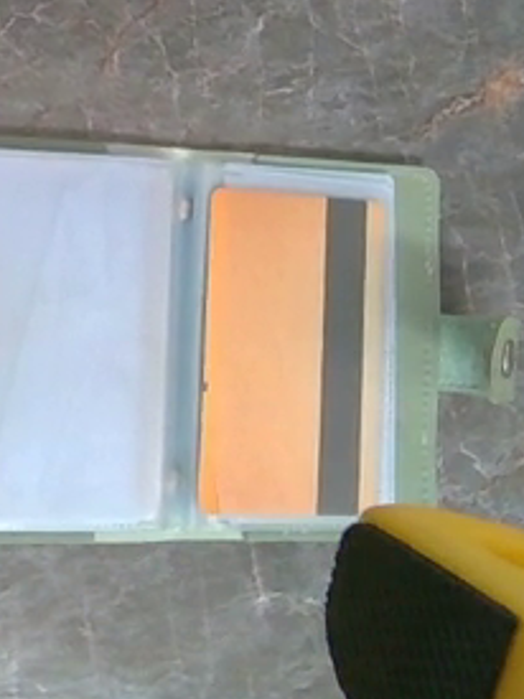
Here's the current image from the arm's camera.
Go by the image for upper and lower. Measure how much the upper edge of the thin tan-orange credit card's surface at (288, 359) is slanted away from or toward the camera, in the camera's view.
5° toward.

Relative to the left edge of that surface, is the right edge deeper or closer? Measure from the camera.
Deeper.

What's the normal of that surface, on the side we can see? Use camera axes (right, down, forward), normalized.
(0.55, 0.07, -0.83)

